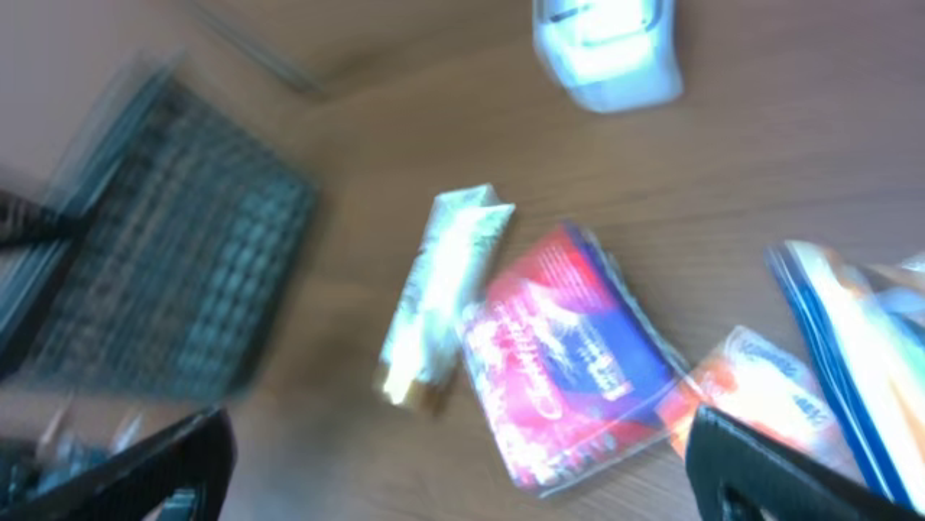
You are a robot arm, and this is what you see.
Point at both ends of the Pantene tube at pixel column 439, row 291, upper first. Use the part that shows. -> column 478, row 180 and column 400, row 406
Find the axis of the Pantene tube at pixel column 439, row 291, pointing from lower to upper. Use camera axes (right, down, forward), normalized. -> [0.29, -0.88, 0.38]
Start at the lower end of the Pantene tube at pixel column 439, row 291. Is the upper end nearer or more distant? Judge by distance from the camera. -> More distant
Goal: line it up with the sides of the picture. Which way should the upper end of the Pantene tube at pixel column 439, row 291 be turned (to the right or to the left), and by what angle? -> Turn it 19 degrees left
